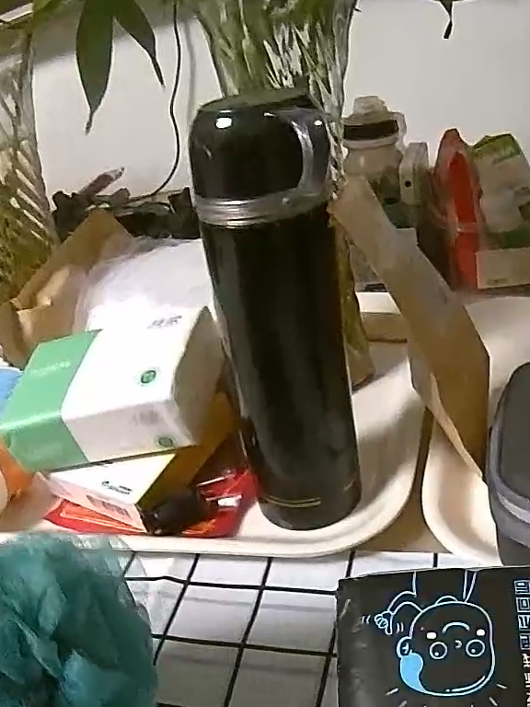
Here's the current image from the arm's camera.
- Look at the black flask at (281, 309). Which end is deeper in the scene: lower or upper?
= The lower end
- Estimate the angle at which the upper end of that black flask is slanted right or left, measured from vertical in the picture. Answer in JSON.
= {"direction": "left", "degrees": 7}
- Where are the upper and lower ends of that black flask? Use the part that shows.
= (260, 92) and (312, 529)
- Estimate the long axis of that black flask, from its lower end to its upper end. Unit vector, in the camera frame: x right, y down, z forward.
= x=-0.14, y=-0.84, z=-0.52
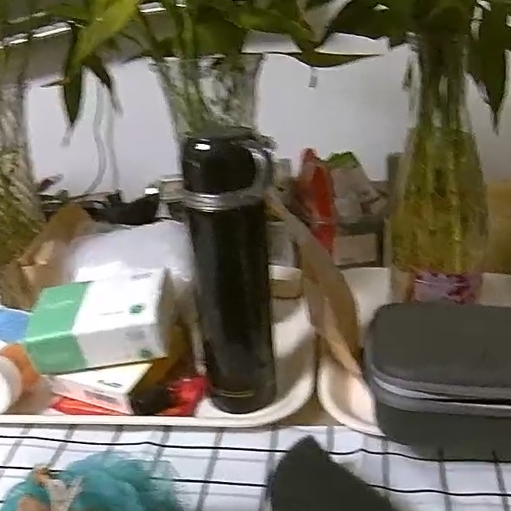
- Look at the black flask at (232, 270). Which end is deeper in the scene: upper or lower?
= The lower end
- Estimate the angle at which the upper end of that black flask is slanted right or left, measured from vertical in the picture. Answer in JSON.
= {"direction": "left", "degrees": 5}
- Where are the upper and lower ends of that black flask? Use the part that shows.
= (219, 128) and (244, 413)
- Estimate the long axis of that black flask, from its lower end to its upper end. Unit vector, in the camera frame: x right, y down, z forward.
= x=-0.05, y=-0.91, z=-0.41
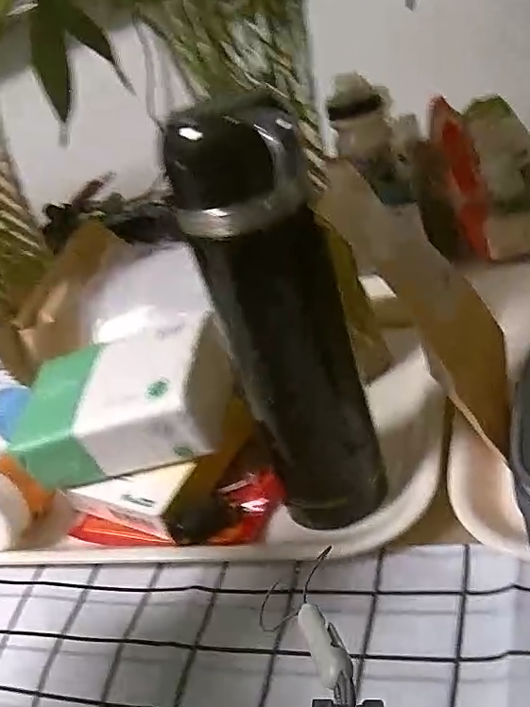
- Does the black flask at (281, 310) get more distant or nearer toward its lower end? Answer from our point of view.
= More distant
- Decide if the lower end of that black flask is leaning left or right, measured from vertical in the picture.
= Right
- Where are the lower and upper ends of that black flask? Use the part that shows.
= (345, 526) and (218, 98)
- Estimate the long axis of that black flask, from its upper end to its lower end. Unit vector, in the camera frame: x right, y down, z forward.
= x=0.26, y=0.81, z=0.53
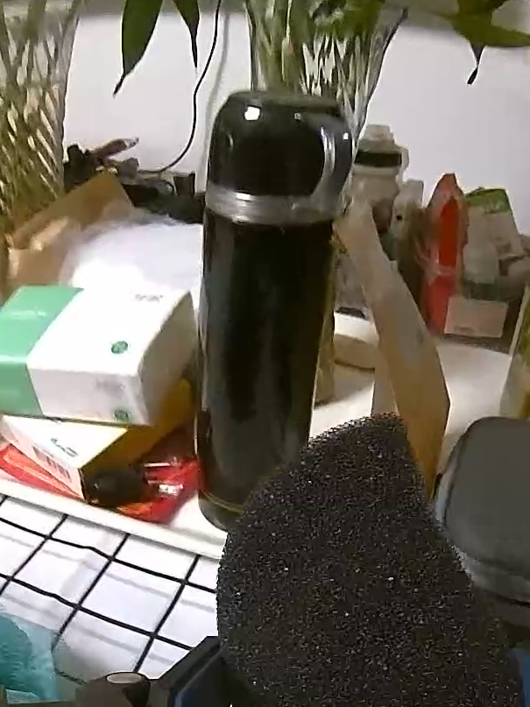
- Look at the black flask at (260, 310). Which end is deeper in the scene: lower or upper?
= The lower end
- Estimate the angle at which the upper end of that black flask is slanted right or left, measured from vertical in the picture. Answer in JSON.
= {"direction": "right", "degrees": 6}
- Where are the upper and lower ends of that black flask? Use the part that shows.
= (287, 93) and (243, 529)
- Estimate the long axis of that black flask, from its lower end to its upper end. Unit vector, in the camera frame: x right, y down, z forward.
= x=0.08, y=-0.85, z=-0.52
